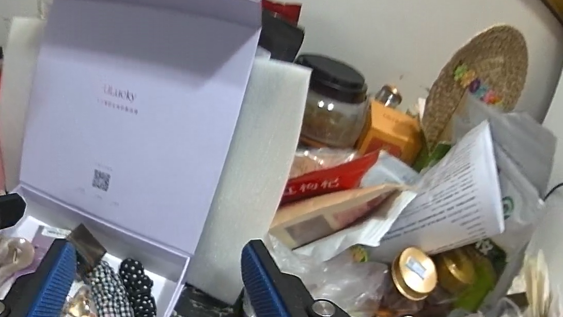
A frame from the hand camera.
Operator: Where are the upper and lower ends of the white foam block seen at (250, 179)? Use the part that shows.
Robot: (287, 62) and (203, 294)
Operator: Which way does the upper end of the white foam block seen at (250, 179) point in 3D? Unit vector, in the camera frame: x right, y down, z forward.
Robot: x=0.34, y=-0.91, z=-0.25
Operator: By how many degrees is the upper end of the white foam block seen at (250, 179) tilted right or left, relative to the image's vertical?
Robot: Right by 20 degrees
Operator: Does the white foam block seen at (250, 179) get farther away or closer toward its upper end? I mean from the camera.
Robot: Closer
